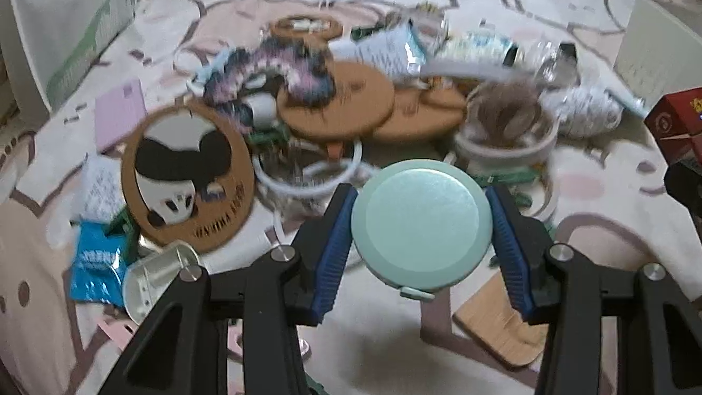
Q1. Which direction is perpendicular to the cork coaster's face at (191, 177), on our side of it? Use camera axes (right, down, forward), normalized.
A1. [0.55, -0.02, -0.83]

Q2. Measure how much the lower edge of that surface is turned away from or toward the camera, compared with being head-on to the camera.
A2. Toward the camera by 2 deg.

